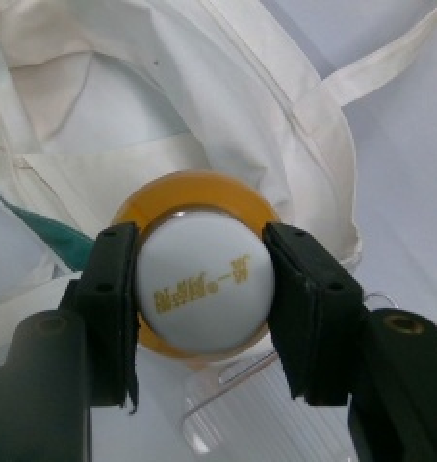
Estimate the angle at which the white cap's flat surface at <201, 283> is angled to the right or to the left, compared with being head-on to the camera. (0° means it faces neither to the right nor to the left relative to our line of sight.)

to the right by 7 degrees

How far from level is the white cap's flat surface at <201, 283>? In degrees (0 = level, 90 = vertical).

5 degrees

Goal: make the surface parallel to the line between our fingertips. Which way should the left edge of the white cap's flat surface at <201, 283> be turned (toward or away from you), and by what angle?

turn it away from me by 2 degrees

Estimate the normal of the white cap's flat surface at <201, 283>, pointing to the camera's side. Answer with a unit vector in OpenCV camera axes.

[0.17, 0.02, -0.99]

